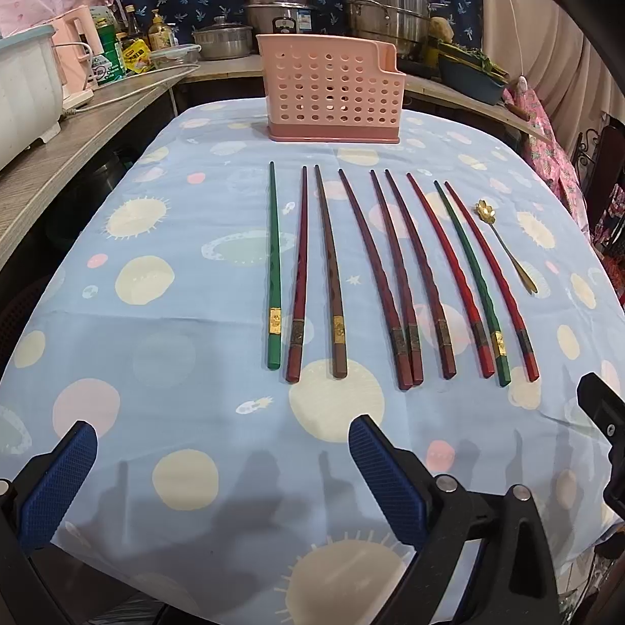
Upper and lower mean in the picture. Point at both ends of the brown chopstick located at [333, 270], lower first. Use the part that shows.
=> [340, 378] and [316, 164]
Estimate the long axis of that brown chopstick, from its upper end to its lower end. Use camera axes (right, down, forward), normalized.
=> (0.02, 0.81, -0.59)
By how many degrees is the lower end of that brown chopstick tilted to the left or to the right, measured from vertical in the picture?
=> 7 deg right.
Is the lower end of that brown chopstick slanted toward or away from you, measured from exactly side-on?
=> Toward.
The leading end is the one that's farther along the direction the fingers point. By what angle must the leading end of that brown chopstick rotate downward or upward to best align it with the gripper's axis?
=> Turn it 43 deg down.
